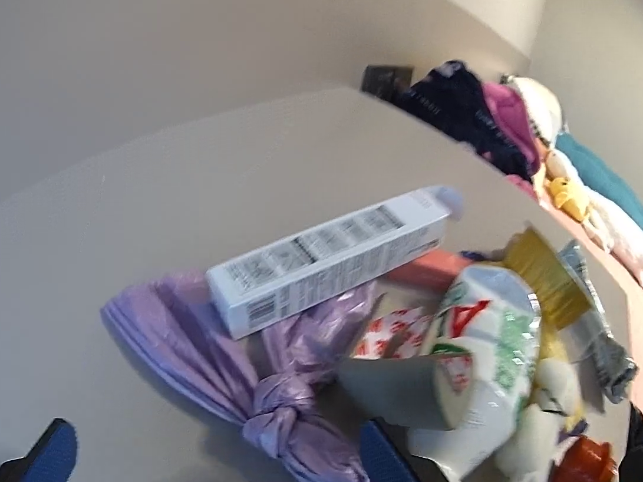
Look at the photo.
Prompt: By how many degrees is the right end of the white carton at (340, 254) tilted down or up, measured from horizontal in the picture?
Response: 24 degrees up

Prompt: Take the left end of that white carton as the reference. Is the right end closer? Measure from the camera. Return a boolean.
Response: false

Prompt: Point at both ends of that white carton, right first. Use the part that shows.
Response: (461, 200) and (218, 310)

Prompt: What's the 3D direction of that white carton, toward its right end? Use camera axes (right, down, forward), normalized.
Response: x=0.82, y=-0.36, z=0.45

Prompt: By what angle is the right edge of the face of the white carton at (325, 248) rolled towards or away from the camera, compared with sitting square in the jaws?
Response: 6 degrees towards the camera

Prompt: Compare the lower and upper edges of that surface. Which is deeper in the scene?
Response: the upper edge

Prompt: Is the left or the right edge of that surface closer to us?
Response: the left edge

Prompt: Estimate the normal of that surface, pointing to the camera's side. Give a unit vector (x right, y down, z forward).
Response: x=0.14, y=-0.66, z=-0.74

